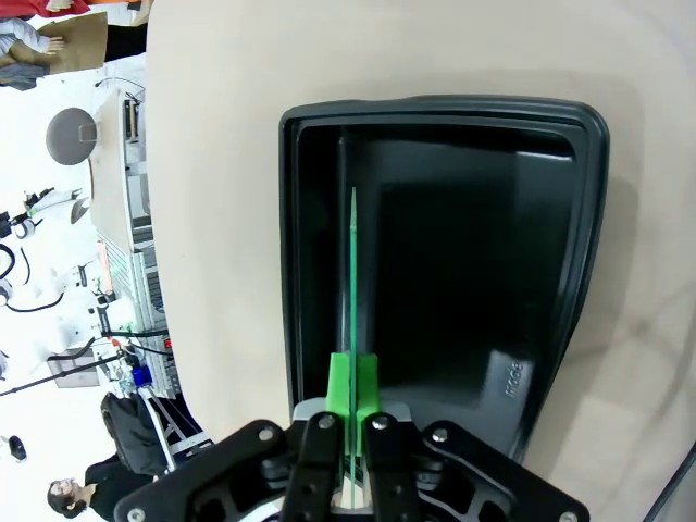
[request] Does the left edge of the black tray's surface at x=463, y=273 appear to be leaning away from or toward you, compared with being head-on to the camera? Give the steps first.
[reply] Normal (right, down, forward): [-0.72, 0.20, -0.67]
Result: Away.
